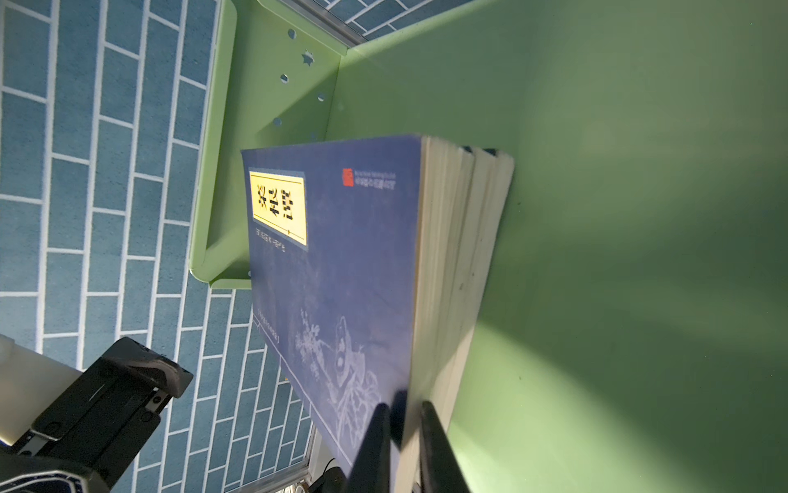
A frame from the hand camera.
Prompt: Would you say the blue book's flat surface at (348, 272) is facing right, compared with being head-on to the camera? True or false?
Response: false

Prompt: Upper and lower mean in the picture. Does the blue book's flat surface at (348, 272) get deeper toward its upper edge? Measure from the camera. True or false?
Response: false

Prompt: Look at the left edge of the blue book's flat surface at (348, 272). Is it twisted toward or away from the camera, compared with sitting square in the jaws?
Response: away from the camera

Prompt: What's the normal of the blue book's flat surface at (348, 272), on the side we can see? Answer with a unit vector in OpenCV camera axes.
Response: x=-0.77, y=0.09, z=-0.63

